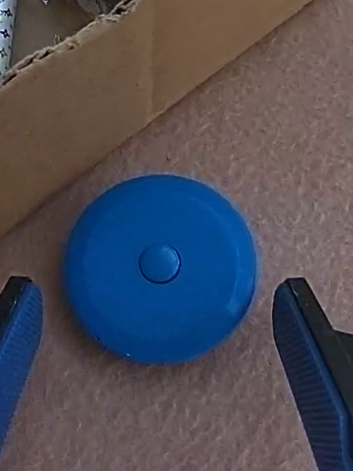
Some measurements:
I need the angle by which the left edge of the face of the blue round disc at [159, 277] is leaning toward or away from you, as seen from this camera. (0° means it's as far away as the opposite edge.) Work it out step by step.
Normal (right, down, forward): x=0.03, y=-0.24, z=-0.97
Result: 0 degrees.
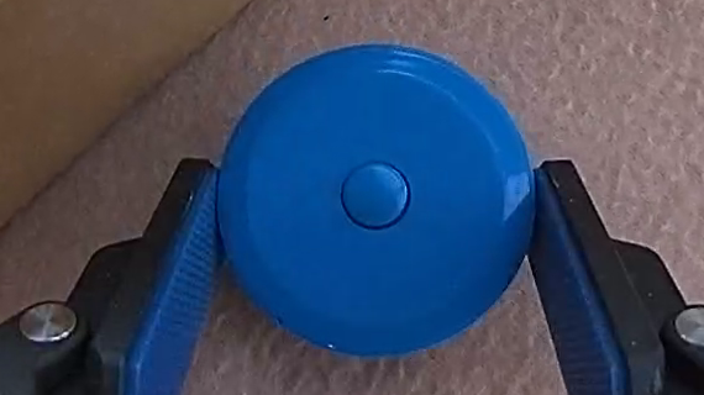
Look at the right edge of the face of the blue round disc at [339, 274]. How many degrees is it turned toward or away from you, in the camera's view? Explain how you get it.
Normal (right, down, forward): x=-0.06, y=0.04, z=-1.00
Result: Toward me by 4 degrees.
